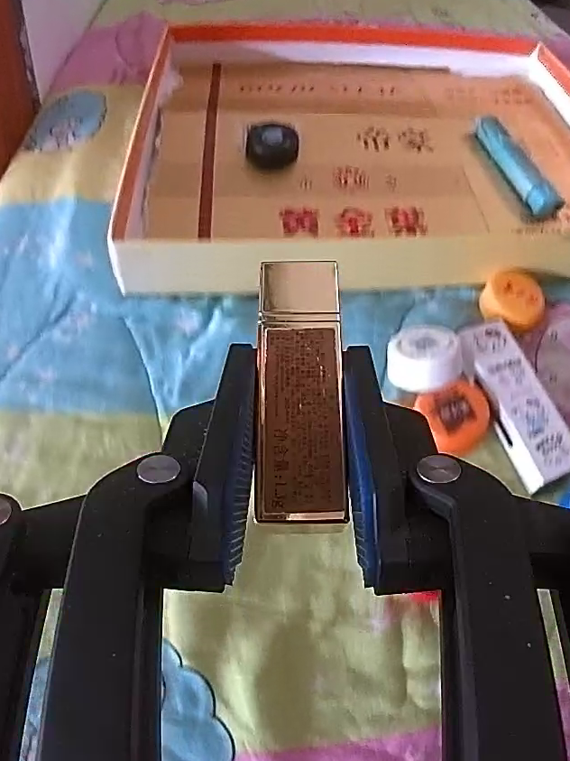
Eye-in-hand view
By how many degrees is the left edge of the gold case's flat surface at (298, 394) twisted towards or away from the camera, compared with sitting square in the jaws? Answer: 1° towards the camera.
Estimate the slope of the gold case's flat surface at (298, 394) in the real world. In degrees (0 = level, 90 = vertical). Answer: 16°.
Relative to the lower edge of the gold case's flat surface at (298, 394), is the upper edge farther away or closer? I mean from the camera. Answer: Farther away.
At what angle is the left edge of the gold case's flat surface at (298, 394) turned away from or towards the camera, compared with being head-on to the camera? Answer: 1° towards the camera.
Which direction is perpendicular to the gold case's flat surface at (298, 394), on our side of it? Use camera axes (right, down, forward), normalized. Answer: (0.00, -0.27, -0.96)
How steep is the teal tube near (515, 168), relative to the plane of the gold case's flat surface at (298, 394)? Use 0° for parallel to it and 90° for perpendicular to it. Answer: 11°.
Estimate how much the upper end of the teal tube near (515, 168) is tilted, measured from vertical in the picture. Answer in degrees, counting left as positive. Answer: 37
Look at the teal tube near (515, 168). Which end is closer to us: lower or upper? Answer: The lower end.
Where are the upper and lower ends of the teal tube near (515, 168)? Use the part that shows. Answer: (477, 119) and (551, 217)
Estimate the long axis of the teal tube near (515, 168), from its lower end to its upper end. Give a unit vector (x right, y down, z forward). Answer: (-0.25, -0.86, 0.44)
